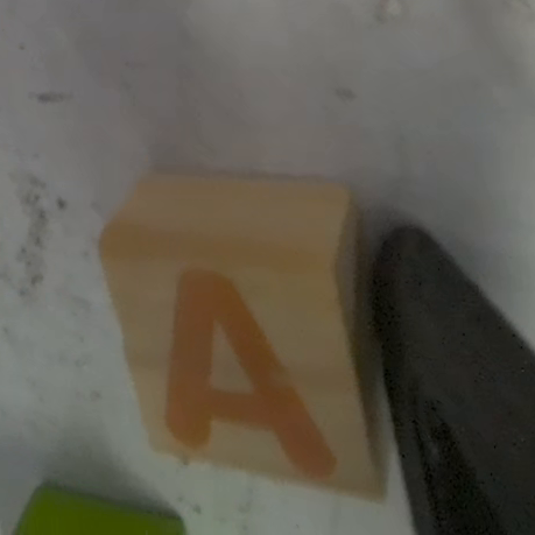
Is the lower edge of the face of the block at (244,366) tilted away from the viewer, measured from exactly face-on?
Yes
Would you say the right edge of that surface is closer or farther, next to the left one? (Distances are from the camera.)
Closer
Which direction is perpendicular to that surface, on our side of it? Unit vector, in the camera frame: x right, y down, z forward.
[-0.26, 0.65, -0.71]
